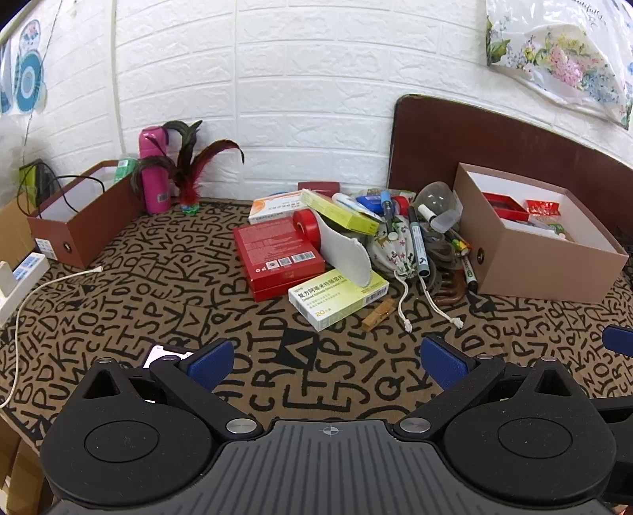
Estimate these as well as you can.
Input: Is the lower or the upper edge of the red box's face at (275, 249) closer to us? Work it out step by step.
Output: Normal (right, down, forward): x=0.00, y=-0.80, z=-0.61
Result: lower
